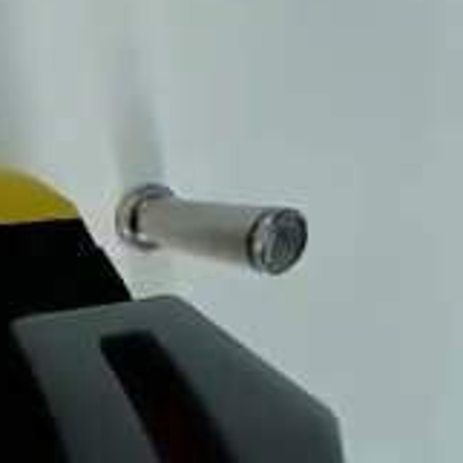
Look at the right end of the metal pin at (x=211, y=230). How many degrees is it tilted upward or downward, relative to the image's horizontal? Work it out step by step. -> Ends: right (x=306, y=246); left (x=117, y=209)
Result: Down by 11 degrees
